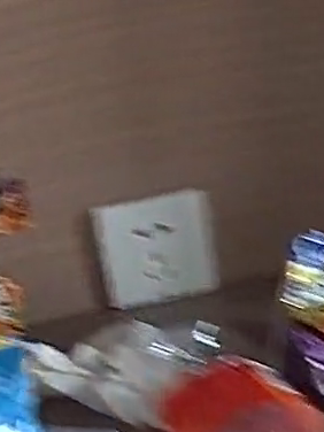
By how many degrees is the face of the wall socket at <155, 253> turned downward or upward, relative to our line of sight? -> 19° downward
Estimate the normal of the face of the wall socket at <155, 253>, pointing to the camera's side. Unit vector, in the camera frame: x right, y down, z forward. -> (0.01, 0.28, -0.96)
